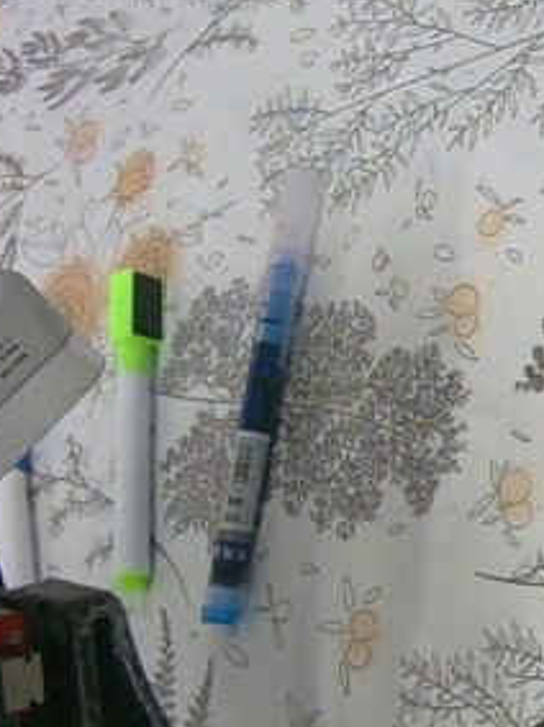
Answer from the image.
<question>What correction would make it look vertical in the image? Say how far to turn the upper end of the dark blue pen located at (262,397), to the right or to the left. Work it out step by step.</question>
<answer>Ends: upper (307,168); lower (218,629)
Result: Turn it 11° left.</answer>
